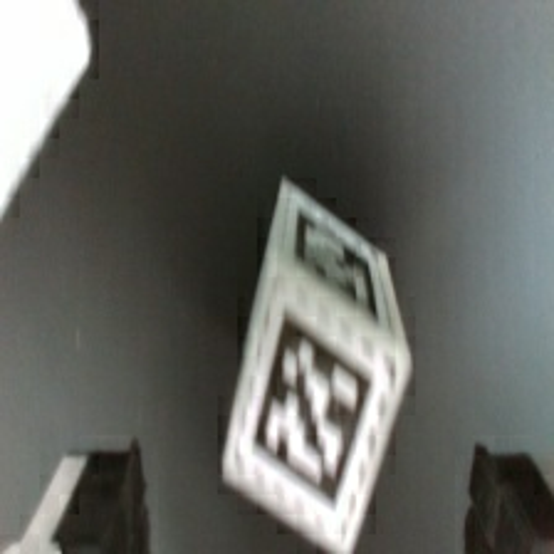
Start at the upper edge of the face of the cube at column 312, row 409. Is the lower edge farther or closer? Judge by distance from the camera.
Farther
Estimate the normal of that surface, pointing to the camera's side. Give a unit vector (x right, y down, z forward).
x=-0.11, y=0.34, z=-0.93
